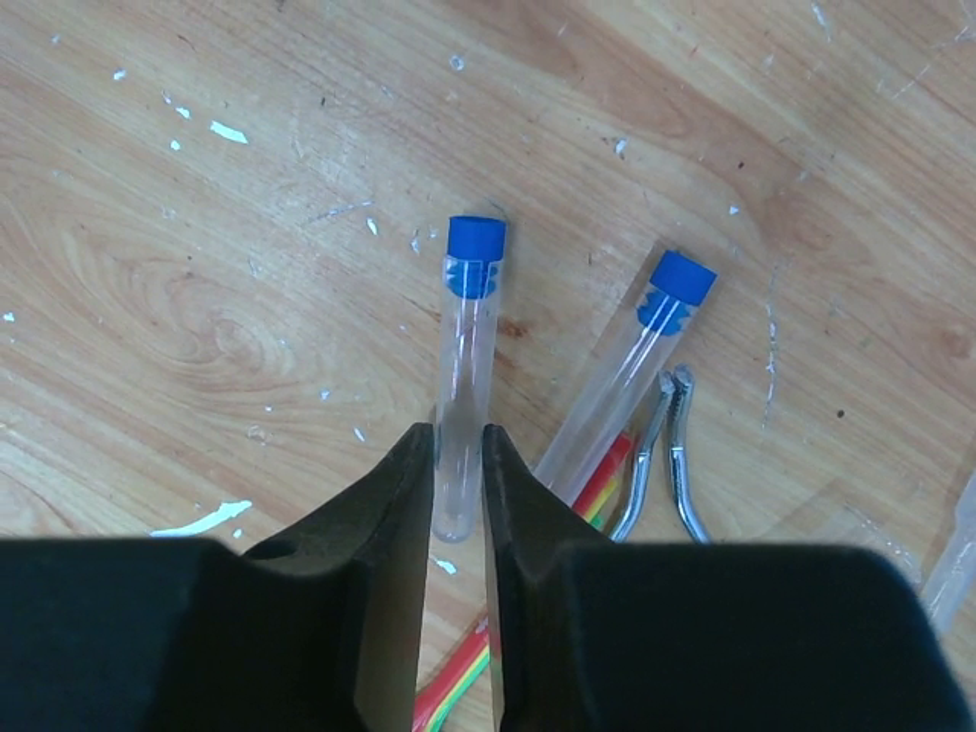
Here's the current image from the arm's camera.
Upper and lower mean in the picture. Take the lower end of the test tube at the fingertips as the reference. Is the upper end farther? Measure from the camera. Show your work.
Ends: upper 481,217; lower 450,542
Axis, lower to upper (right, down, forward): (0.10, -0.91, -0.40)
Result: no
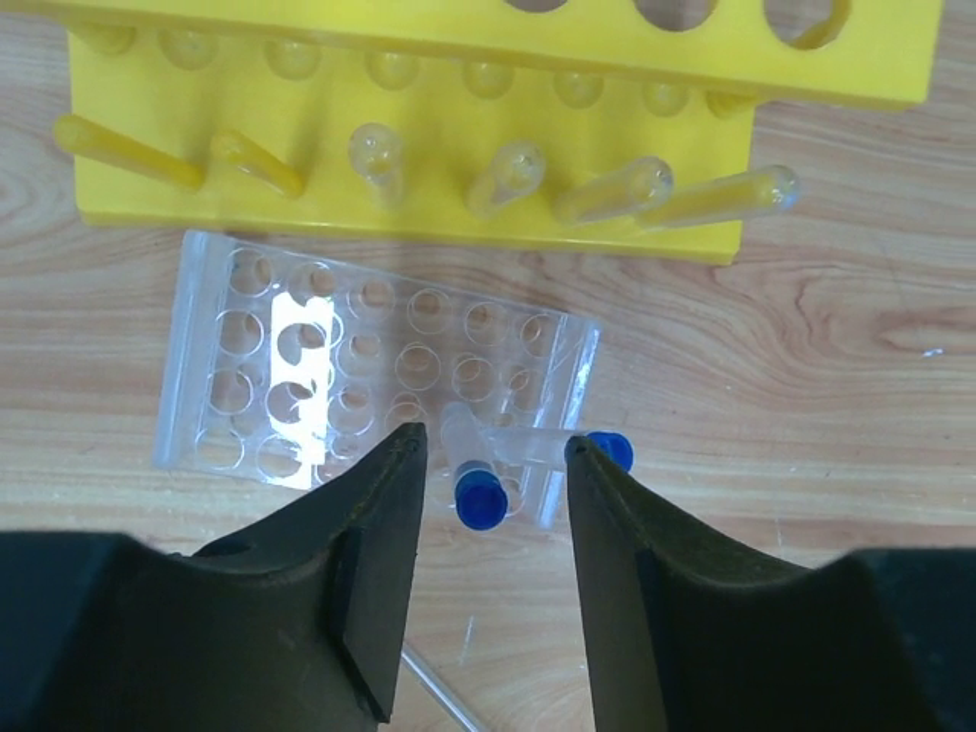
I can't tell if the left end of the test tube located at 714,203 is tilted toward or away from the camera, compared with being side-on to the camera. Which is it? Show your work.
Ends: left 637,220; right 798,185
Axis, right to left (right, down, forward): (-0.22, -0.13, 0.97)
Result: away from the camera
